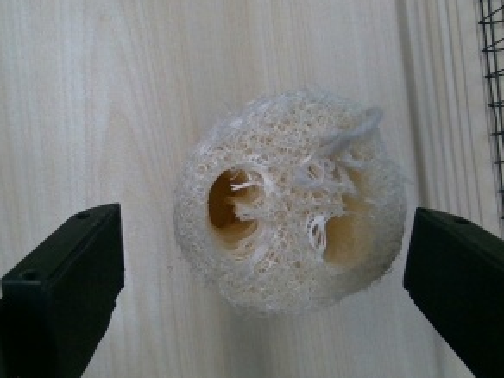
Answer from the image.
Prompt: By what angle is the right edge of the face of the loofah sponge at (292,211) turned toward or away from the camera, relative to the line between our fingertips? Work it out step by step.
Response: Normal (right, down, forward): [0.01, 0.20, -0.98]
Line between the fingertips: [1.00, 0.01, 0.07]
Result: toward by 3°

